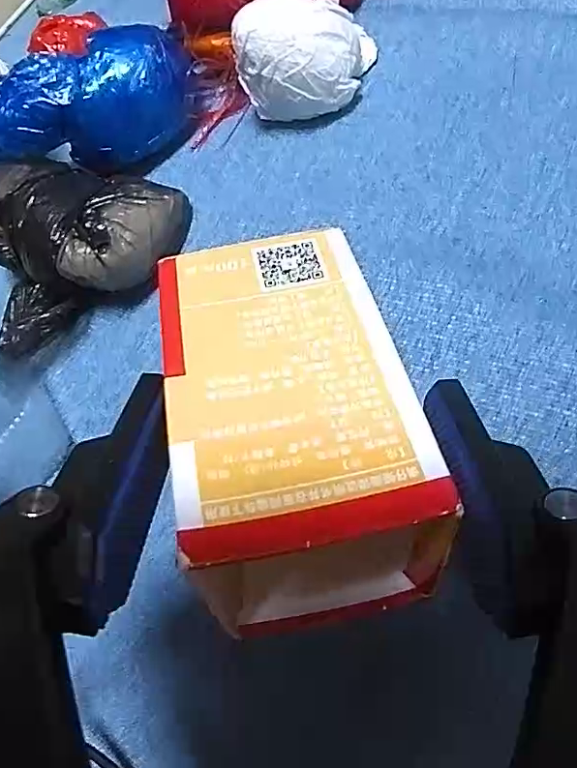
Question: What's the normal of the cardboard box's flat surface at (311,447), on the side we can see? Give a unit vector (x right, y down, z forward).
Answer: [-0.03, -0.66, -0.75]

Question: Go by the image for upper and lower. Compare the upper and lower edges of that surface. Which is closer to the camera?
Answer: lower

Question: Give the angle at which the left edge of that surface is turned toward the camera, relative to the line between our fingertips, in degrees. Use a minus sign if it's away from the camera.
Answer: -1

